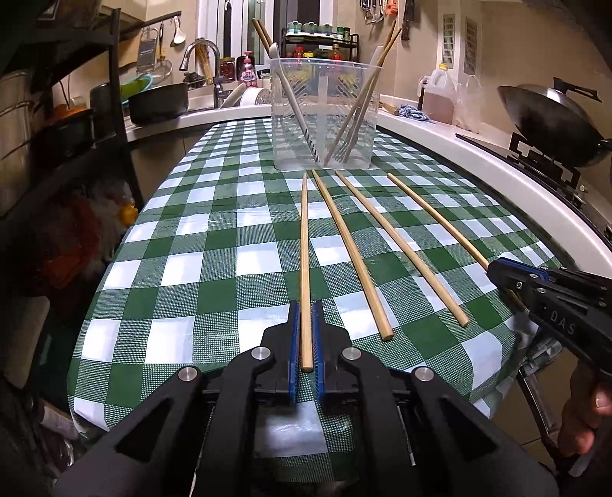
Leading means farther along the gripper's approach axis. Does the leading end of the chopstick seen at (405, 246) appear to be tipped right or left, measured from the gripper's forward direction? Left
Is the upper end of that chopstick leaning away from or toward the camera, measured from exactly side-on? Away from the camera
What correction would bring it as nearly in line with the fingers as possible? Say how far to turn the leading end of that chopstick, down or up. Turn it 24° down
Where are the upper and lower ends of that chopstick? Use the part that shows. (335, 172) and (466, 326)
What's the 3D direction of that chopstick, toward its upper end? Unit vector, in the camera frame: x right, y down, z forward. [-0.26, -0.62, 0.74]
